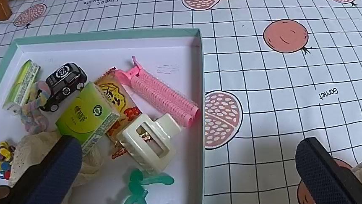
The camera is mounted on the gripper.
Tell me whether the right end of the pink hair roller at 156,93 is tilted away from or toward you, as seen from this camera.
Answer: toward me
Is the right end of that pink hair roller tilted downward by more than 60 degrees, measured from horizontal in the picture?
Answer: no
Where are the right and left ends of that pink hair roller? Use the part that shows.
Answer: 194,119 and 119,66
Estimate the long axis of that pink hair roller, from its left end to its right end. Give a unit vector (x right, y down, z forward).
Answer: (0.79, 0.54, -0.29)
